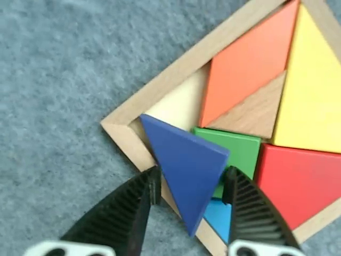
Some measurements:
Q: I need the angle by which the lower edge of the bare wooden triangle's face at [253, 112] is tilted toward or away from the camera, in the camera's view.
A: Away by 6 degrees
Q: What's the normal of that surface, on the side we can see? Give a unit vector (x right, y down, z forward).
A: (-0.02, 0.15, -0.99)
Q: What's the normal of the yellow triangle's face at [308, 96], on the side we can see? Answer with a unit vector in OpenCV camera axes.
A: (0.02, 0.15, -0.99)
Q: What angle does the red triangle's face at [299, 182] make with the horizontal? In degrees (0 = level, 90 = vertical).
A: 1 degree
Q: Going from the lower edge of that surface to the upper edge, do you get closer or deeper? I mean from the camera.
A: Closer
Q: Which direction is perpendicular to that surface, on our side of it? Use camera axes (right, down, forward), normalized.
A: (0.02, 0.18, -0.98)
